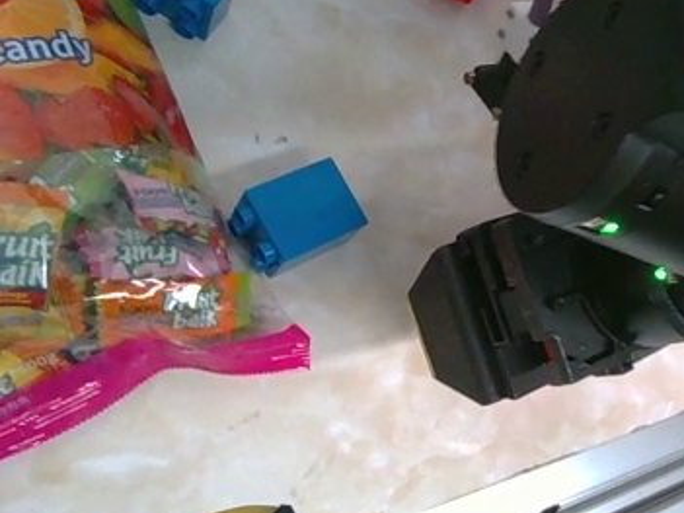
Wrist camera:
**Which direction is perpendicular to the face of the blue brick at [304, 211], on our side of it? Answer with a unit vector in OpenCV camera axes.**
x=0.28, y=-0.23, z=-0.93

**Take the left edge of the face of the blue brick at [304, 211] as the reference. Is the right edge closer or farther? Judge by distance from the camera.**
farther

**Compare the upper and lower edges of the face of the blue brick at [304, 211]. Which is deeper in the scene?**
upper

